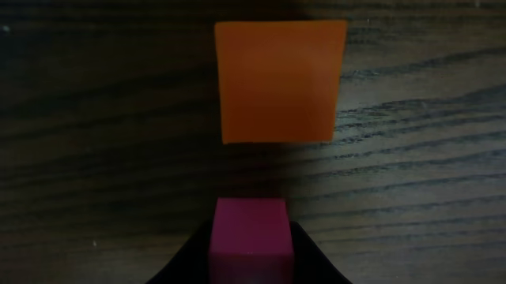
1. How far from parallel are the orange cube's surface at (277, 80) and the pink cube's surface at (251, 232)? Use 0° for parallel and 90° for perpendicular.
86 degrees
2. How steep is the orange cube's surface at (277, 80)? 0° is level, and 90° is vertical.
1 degree
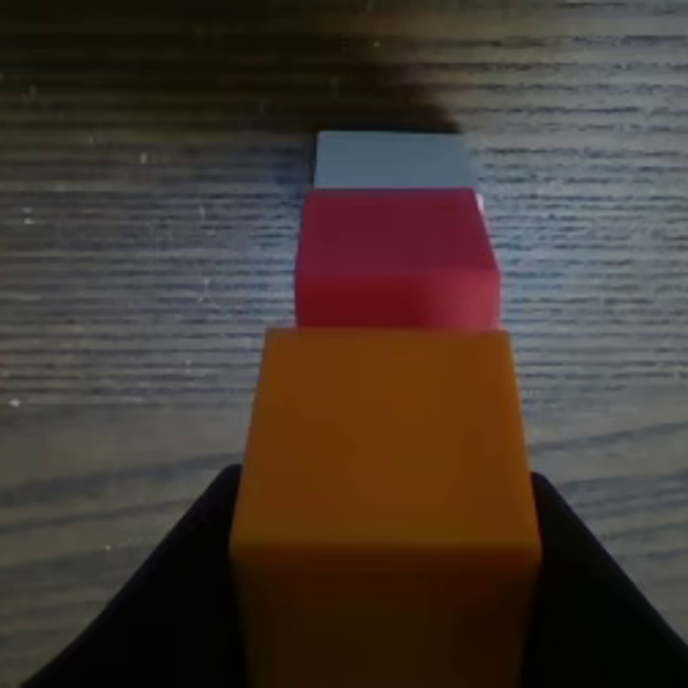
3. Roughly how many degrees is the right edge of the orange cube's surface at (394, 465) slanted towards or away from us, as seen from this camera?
3 degrees away from us
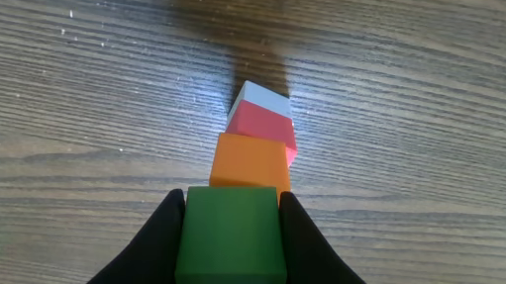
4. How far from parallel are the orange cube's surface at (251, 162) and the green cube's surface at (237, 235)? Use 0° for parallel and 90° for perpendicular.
9 degrees
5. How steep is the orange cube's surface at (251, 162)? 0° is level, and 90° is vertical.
77 degrees
